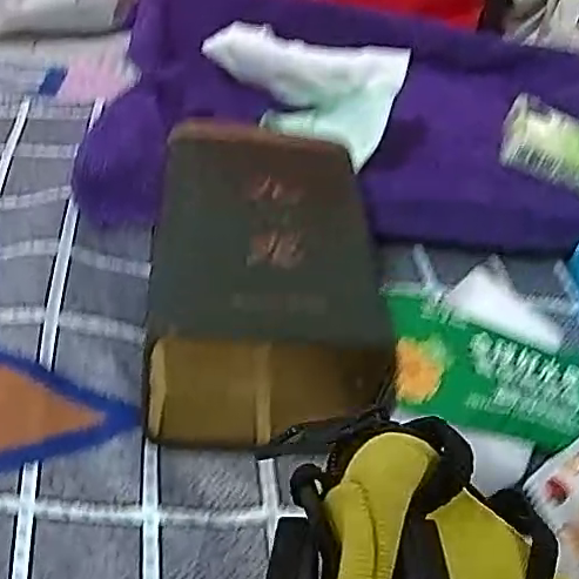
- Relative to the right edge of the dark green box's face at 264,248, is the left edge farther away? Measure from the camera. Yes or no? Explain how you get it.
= Normal (right, down, forward): [0.16, -0.70, -0.69]
Result: no
